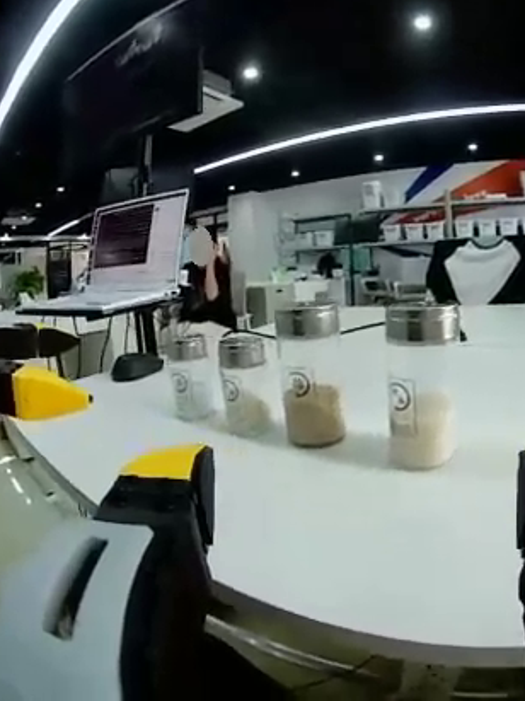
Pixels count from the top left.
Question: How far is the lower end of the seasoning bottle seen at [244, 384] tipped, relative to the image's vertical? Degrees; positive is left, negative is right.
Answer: -6

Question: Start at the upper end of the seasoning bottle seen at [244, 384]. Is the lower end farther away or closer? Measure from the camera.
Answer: Farther away.

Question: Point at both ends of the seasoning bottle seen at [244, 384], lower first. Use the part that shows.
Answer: [251, 435] and [240, 334]

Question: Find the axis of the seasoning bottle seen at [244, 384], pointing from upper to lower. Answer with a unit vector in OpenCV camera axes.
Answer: [0.07, 0.99, 0.14]

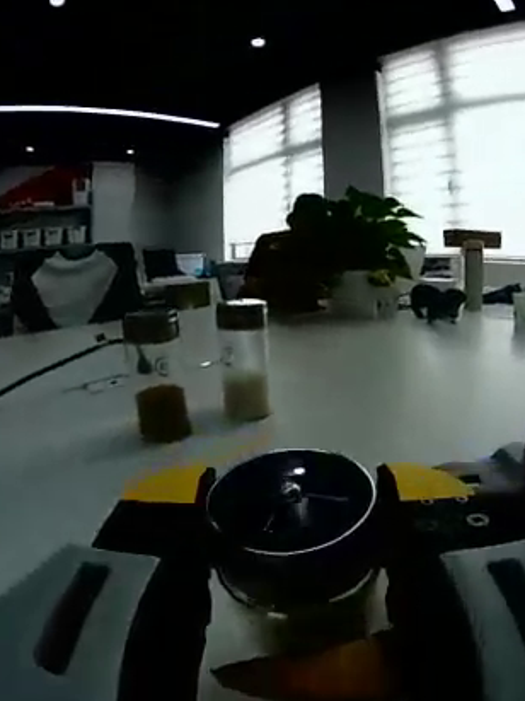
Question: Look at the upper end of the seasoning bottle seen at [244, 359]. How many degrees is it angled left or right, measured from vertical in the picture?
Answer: 4 degrees left.

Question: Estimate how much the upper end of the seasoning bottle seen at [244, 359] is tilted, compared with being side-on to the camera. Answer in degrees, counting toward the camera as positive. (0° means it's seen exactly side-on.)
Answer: 17

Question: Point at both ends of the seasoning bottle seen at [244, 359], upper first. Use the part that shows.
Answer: [241, 300] and [249, 419]

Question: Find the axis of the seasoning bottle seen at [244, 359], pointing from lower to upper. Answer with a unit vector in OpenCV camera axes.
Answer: [-0.04, -0.96, -0.27]

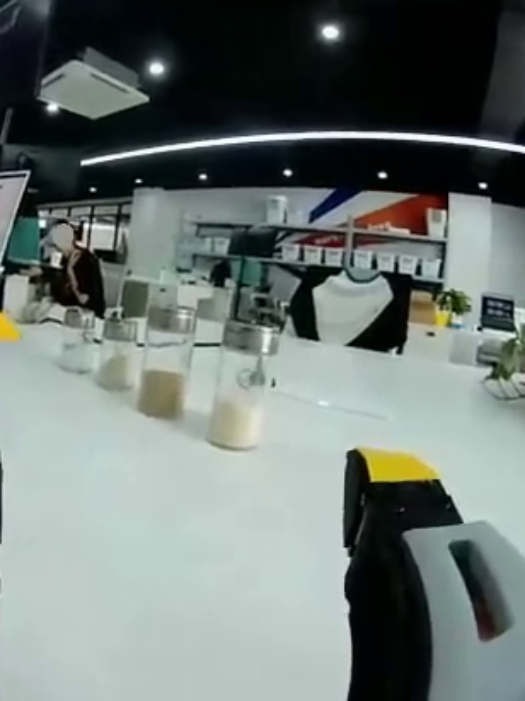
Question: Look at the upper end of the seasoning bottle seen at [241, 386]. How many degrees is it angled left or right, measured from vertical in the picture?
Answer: 8 degrees right.

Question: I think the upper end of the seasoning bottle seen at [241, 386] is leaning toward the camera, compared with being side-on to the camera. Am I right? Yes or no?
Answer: Yes.

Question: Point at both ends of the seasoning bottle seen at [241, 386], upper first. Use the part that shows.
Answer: [249, 323] and [232, 449]

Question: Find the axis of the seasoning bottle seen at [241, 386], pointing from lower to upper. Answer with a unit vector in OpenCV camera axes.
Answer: [0.11, -0.98, -0.19]

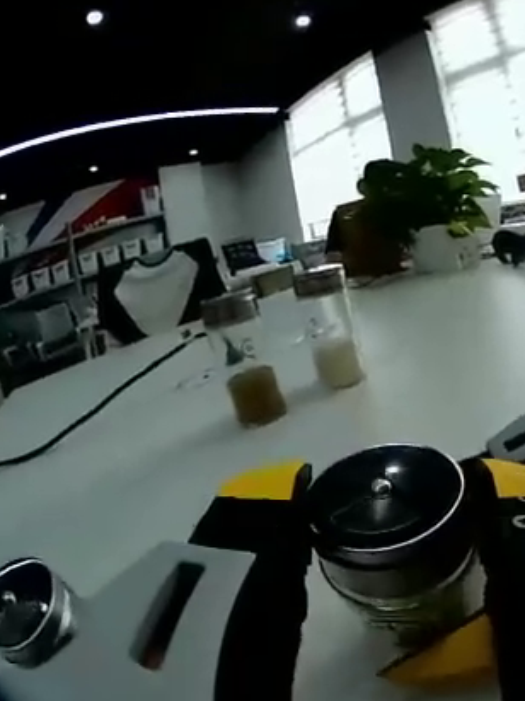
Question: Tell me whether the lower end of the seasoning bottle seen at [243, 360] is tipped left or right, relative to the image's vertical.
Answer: Right.

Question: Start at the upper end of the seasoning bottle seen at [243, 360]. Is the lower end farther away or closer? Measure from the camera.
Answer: Farther away.

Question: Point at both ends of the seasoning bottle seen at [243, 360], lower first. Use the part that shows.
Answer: [266, 424] and [224, 295]

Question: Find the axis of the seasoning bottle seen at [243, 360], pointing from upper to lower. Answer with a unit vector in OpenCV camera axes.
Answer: [0.28, 0.93, 0.25]

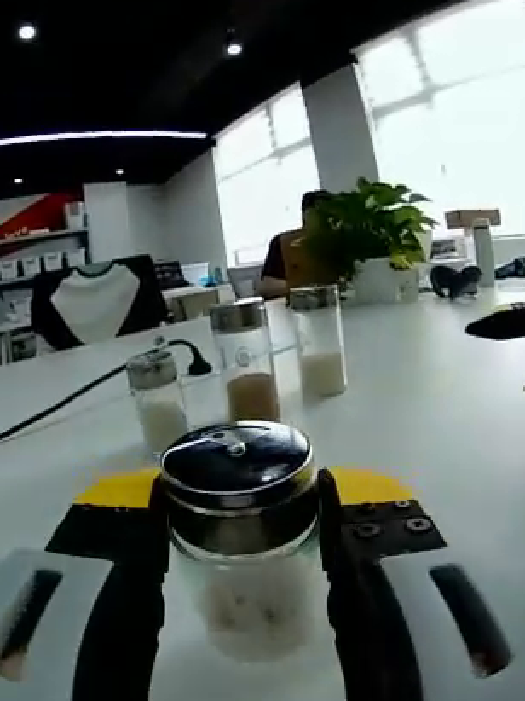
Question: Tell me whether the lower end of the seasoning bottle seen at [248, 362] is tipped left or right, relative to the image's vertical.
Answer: Right.

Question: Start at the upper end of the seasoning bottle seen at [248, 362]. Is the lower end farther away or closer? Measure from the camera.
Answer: Farther away.

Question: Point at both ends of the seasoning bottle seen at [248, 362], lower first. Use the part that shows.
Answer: [260, 423] and [235, 301]

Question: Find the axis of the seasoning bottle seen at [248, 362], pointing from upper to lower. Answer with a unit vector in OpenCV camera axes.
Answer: [0.19, 0.97, 0.18]

